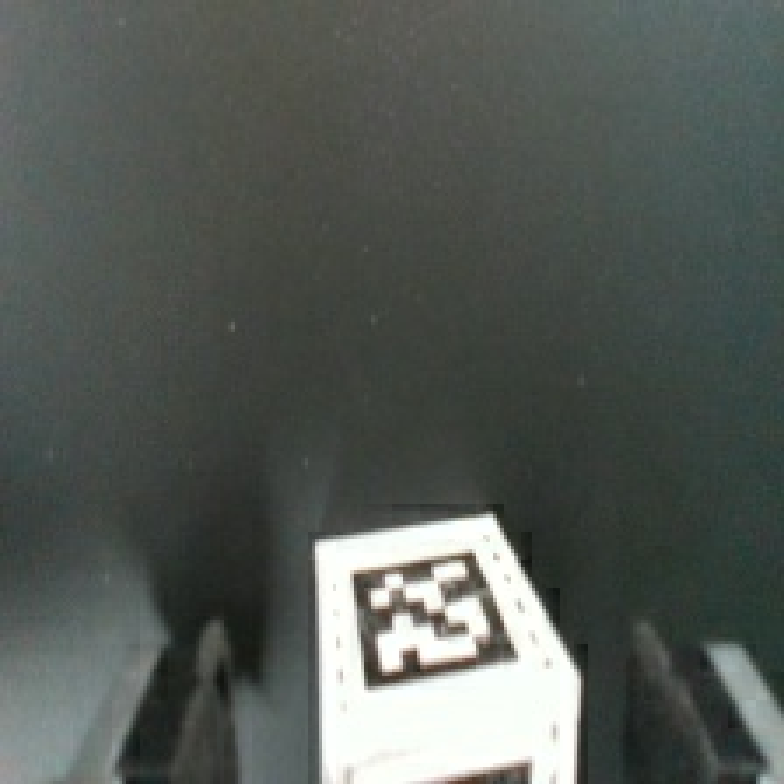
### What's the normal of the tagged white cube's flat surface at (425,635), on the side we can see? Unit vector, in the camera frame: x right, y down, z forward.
[-0.03, -0.96, -0.27]

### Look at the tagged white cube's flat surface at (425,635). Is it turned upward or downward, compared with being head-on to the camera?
Up

